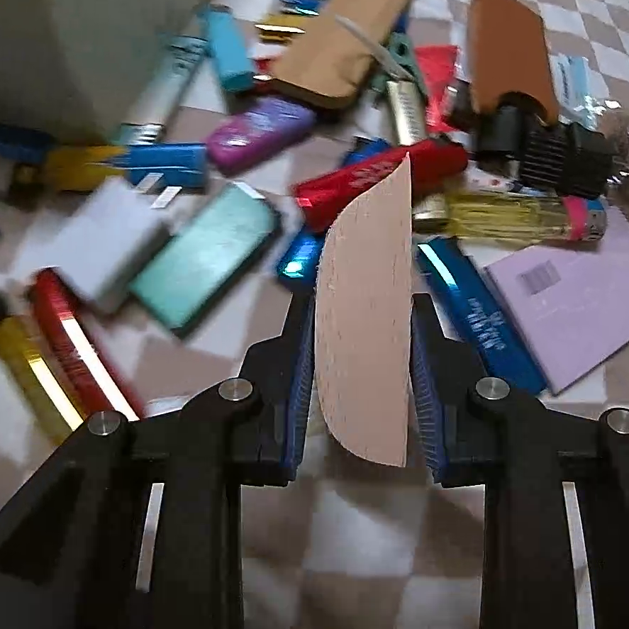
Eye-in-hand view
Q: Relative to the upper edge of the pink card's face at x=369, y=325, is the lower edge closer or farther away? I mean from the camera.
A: closer
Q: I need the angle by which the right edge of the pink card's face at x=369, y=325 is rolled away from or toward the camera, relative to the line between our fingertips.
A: toward by 5 deg
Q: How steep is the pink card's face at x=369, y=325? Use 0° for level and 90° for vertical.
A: 15 deg
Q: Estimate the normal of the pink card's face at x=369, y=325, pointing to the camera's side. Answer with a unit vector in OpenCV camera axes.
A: [-0.18, -0.33, -0.93]
